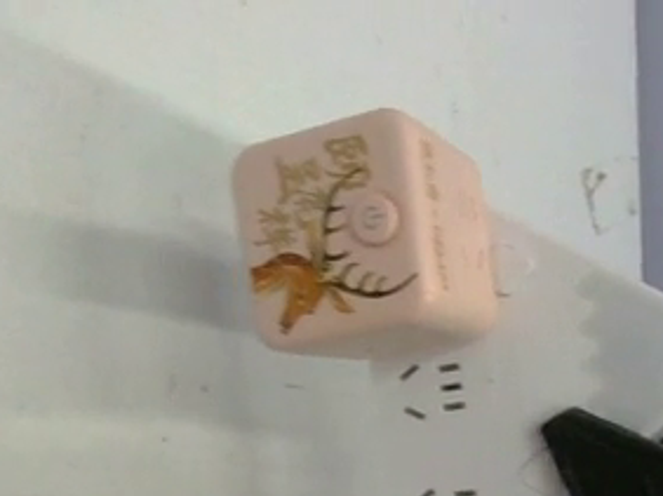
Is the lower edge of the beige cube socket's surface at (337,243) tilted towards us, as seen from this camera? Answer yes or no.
Yes
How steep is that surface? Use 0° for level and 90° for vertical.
77°
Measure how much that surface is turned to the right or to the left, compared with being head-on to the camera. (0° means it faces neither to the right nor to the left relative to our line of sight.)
26° to the left
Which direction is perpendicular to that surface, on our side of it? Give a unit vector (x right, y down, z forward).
(-0.44, -0.15, -0.88)
